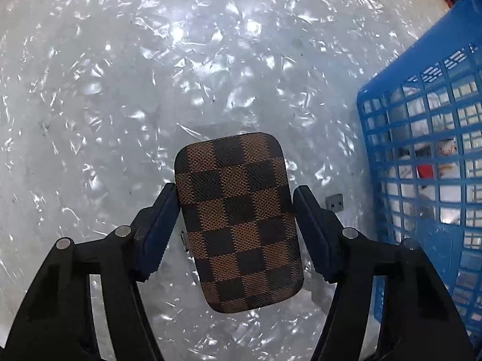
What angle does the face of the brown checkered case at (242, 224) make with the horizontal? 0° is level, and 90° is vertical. 8°
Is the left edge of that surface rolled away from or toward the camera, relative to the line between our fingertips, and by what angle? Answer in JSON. {"direction": "toward", "degrees": 4}
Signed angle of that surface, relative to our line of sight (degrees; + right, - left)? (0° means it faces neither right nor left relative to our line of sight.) 5
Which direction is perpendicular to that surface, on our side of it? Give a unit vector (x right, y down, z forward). [0.08, -0.07, -0.99]
